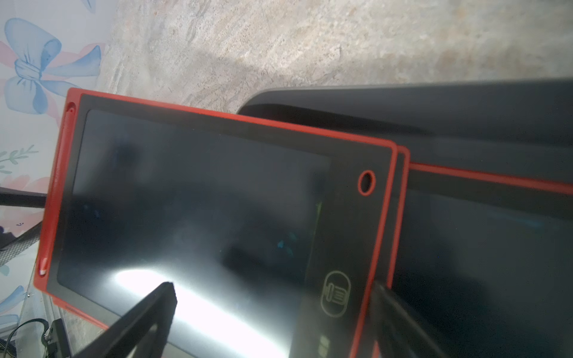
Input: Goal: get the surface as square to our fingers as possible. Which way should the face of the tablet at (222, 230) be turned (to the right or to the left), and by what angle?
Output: Turn it to the right by 18 degrees.
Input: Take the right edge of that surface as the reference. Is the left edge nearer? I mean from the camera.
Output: No.
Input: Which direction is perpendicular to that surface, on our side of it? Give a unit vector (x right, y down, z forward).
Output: [-0.22, -0.08, -0.97]
